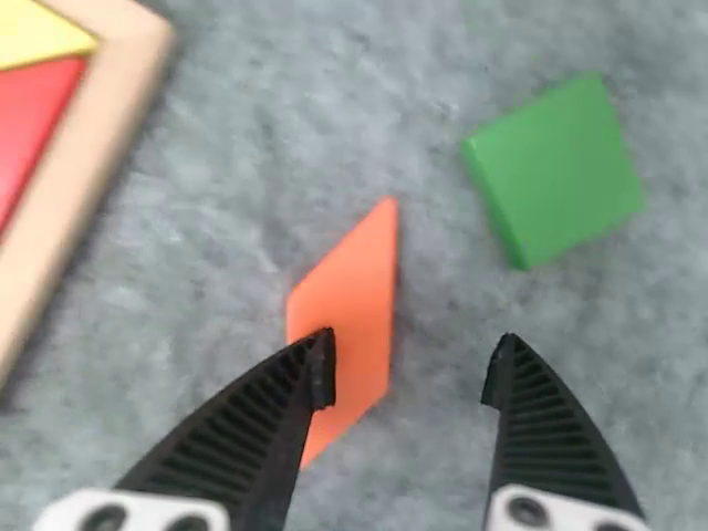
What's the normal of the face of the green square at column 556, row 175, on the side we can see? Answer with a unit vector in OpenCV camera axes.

[0.10, 0.17, -0.98]

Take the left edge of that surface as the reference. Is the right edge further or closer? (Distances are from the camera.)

Further

